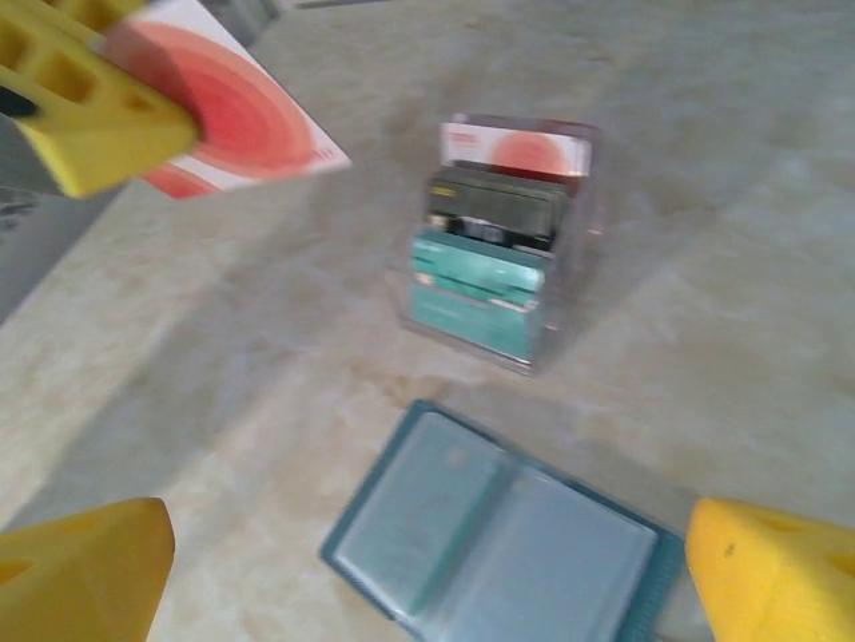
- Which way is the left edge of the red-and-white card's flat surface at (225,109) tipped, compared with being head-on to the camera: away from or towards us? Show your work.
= Normal (right, down, forward): [-0.22, 0.90, -0.37]
Result: Away.
